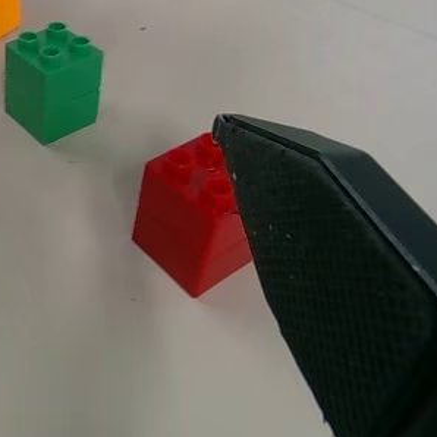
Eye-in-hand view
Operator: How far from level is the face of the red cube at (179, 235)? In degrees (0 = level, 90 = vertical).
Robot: 90°
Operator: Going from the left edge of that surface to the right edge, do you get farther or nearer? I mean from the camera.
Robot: nearer
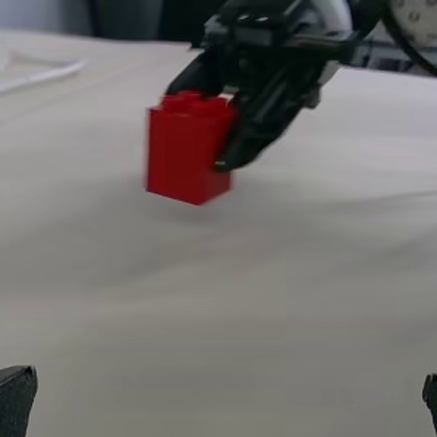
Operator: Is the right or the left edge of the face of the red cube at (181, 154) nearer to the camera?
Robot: the right edge
